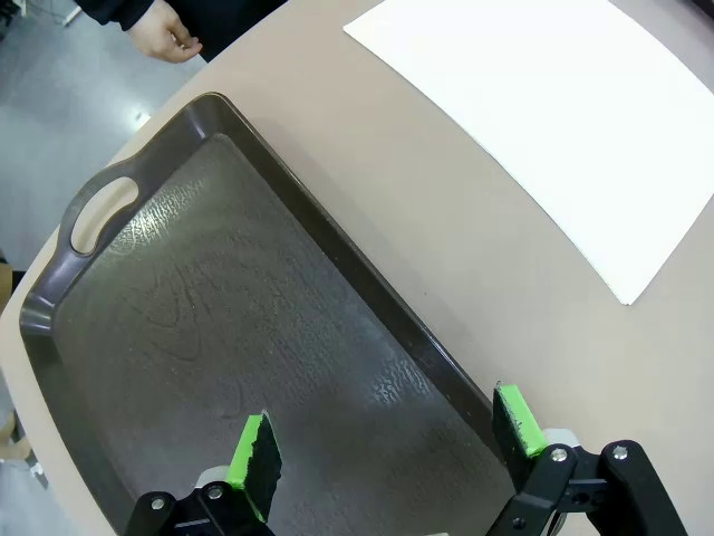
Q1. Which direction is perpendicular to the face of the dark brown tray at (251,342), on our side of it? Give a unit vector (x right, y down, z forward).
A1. (-0.17, -0.16, -0.97)

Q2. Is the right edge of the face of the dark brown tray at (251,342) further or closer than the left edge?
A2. Closer.

